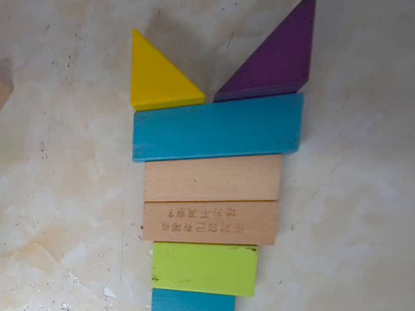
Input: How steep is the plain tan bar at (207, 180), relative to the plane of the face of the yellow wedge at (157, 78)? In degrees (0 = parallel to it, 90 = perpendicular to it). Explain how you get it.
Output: Ends: right (281, 177); left (144, 183)
Axis, left to right (right, down, forward): x=1.00, y=-0.01, z=0.04
Other normal: x=0.03, y=-0.10, z=-0.99
Result: 0 deg
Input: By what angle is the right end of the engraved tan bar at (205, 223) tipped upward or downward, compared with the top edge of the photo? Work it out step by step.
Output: Ends: right (277, 226); left (143, 220)
Result: down by 2 deg
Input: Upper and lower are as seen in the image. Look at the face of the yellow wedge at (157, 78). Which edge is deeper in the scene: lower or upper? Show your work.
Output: Normal (right, down, forward): x=0.03, y=-0.10, z=-0.99
Result: upper
